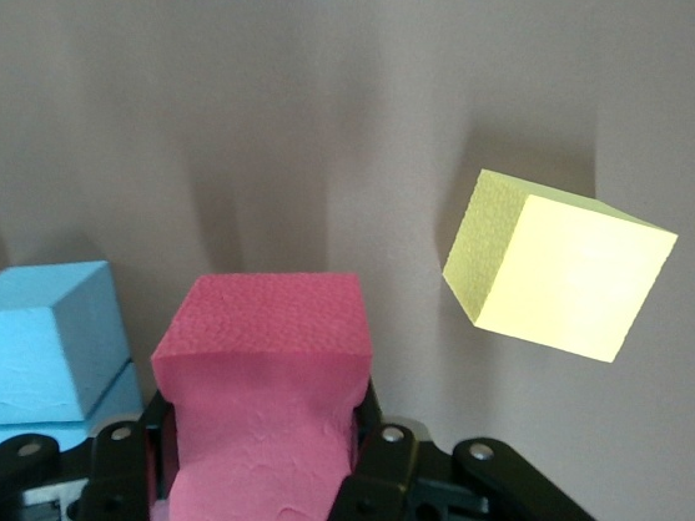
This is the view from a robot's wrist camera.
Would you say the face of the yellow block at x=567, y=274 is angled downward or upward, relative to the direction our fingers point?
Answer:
Down
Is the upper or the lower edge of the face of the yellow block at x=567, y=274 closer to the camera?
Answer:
Upper
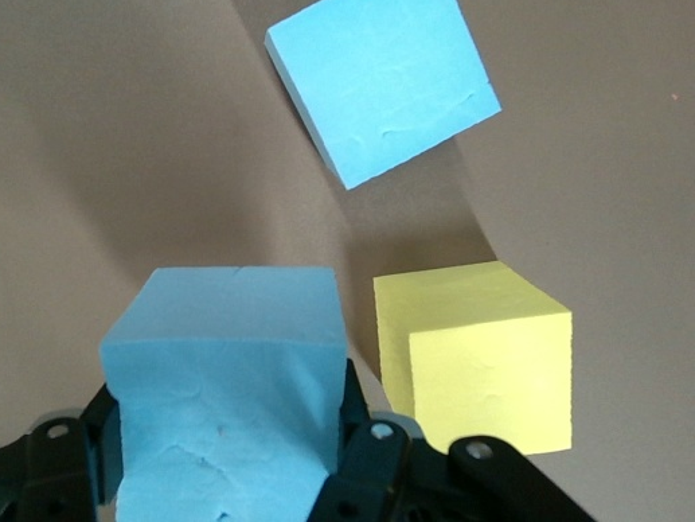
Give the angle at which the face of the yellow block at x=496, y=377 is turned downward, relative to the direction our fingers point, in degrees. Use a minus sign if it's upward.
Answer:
7
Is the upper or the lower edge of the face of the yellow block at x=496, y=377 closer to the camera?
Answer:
Upper
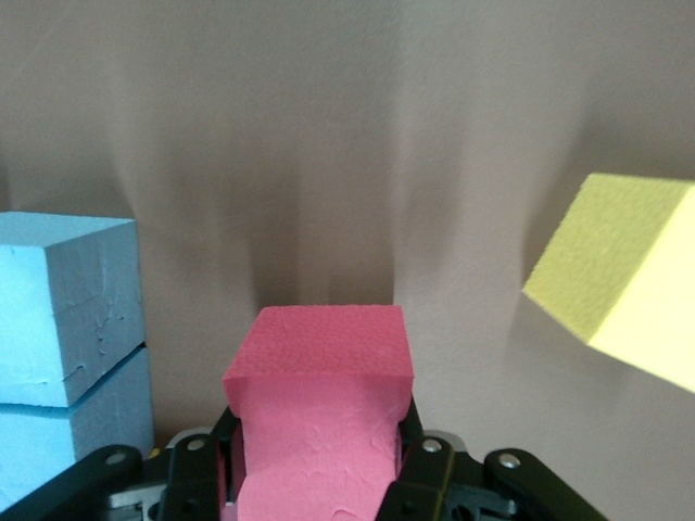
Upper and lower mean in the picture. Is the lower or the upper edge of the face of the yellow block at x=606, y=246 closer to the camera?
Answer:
Lower
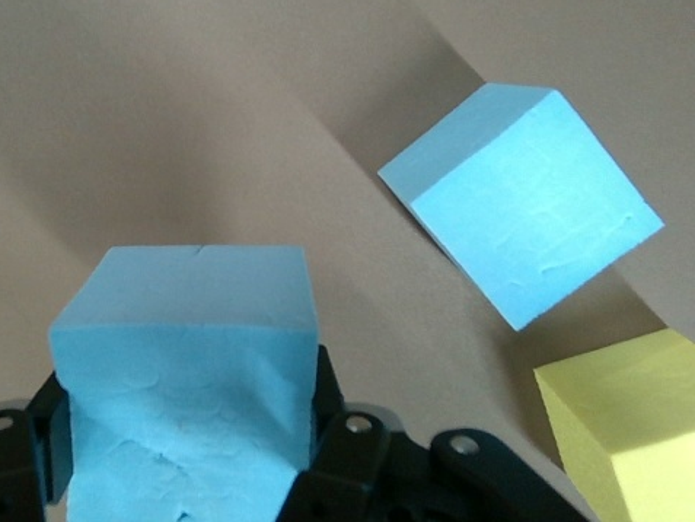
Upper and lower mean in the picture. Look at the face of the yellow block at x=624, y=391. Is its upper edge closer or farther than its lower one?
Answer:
Farther
